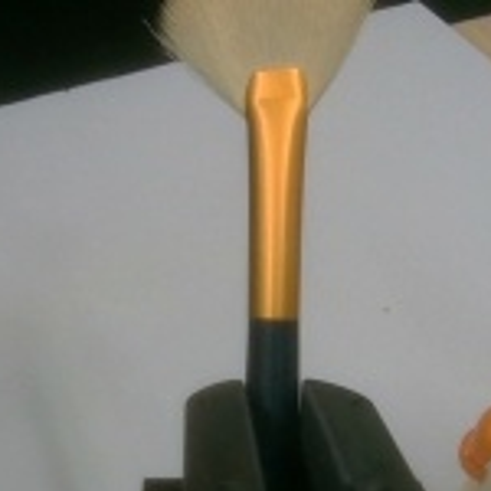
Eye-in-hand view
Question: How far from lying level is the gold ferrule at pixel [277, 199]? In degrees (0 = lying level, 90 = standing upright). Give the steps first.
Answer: Ends: lower [278, 319]; upper [276, 69]
Axis, upper to lower (right, down, forward): [0.02, 1.00, -0.10]
Up: [0.01, -0.74, -0.68]
Result: 42°

